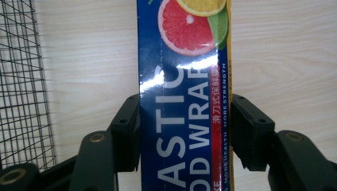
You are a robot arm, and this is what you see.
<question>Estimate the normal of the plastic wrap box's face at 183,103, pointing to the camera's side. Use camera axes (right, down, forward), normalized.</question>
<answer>x=-0.02, y=-0.02, z=-1.00</answer>
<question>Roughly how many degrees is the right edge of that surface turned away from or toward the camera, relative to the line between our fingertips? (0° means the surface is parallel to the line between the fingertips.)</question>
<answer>1 deg toward.</answer>
